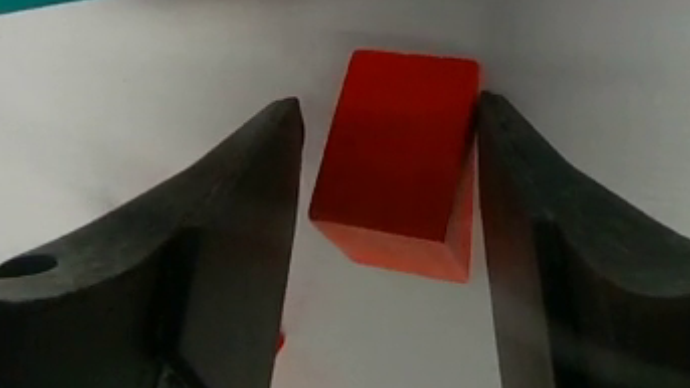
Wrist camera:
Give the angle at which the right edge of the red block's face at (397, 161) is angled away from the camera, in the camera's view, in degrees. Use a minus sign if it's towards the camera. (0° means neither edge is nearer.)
-12

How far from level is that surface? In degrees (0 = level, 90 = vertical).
44 degrees

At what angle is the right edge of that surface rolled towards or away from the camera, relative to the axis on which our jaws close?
towards by 9 degrees

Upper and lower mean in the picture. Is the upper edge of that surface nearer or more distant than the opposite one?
more distant

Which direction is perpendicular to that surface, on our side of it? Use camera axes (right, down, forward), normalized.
[-0.25, -0.29, -0.92]

